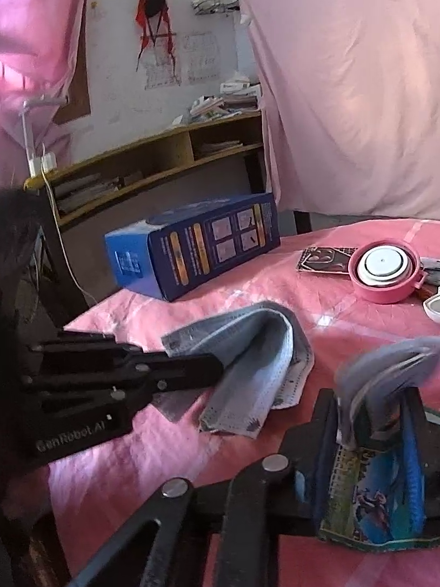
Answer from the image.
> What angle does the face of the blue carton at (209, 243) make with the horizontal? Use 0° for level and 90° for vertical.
89 degrees.
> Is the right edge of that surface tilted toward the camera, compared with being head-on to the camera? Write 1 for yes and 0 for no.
0
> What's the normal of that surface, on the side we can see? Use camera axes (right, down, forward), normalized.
x=0.62, y=0.11, z=-0.77
